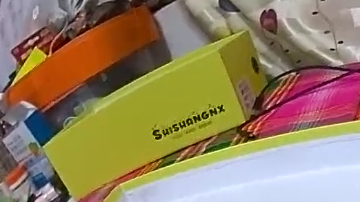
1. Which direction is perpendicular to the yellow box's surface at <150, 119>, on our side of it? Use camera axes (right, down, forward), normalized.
(-0.32, 0.33, -0.89)
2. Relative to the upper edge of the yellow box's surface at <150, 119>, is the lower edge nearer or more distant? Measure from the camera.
more distant
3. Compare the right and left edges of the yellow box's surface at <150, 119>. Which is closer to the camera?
right
